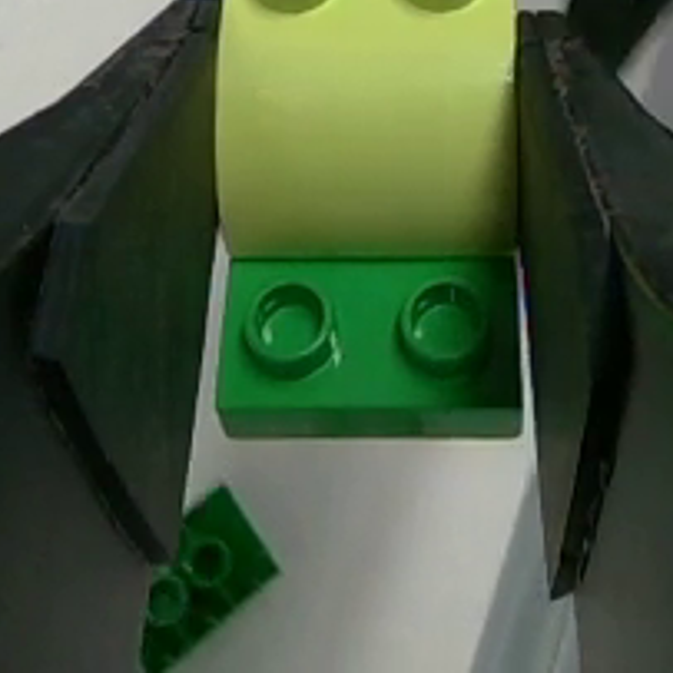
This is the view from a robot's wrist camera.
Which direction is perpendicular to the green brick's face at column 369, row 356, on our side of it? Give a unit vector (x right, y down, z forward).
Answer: x=-0.09, y=-0.28, z=-0.96
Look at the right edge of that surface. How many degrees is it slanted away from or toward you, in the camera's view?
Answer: 4 deg toward
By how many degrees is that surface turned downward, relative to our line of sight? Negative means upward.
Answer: -15
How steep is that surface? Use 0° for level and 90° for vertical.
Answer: 27 deg
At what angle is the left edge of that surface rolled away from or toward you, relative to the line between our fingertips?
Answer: 2 deg away
